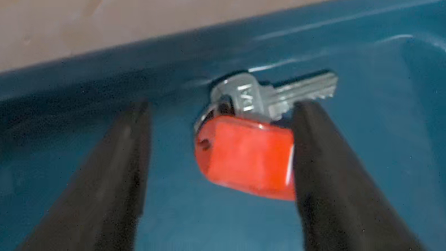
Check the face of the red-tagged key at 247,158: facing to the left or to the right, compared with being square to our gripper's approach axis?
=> Right
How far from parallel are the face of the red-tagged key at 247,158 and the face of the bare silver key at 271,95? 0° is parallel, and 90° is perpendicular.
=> 6 degrees
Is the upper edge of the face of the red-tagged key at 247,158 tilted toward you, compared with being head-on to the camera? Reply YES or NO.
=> YES
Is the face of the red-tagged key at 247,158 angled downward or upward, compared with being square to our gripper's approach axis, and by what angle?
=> 44 degrees up
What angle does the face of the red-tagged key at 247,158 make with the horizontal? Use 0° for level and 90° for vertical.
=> 3 degrees
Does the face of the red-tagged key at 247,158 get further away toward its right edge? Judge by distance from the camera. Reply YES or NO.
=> YES
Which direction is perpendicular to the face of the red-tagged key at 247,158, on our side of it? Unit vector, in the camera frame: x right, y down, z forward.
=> [0.13, 0.19, -0.97]
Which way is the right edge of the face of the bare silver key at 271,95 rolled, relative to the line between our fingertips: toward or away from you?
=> Away
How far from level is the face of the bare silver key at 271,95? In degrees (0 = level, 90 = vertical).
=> 4 degrees
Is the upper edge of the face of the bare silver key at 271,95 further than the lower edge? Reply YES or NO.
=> NO
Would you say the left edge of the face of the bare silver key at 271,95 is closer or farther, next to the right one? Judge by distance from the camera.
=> Closer
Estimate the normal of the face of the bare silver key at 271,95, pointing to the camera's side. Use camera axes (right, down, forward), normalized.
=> [0.22, 0.21, -0.95]
